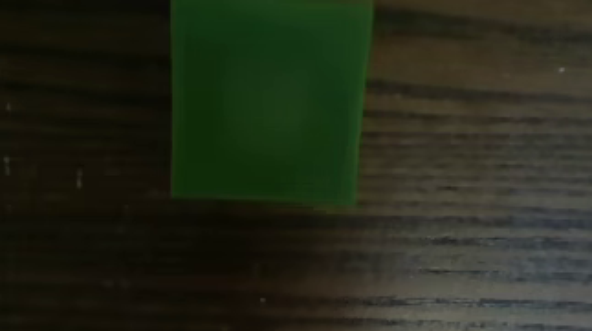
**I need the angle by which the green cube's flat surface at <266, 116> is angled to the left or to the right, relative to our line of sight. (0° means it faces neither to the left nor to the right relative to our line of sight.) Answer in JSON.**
{"direction": "right", "degrees": 3}

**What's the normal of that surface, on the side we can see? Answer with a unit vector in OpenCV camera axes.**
(0.10, 0.08, -0.99)

